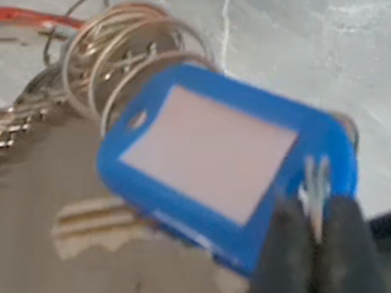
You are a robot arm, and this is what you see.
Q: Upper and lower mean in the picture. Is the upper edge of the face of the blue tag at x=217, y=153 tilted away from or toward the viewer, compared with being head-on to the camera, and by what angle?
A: away from the viewer by 36°
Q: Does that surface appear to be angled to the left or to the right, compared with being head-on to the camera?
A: to the left
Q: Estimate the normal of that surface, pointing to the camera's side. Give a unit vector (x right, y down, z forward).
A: x=-0.38, y=-0.56, z=-0.73
